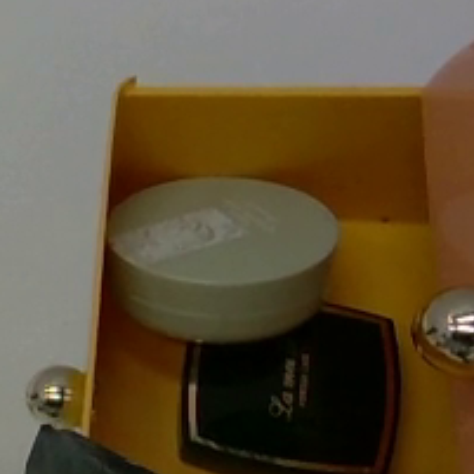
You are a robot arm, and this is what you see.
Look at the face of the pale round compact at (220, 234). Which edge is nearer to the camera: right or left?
Left.
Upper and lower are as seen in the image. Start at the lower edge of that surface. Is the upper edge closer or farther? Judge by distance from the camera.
Farther.
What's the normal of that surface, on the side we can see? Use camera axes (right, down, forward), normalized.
x=0.10, y=-0.80, z=-0.59
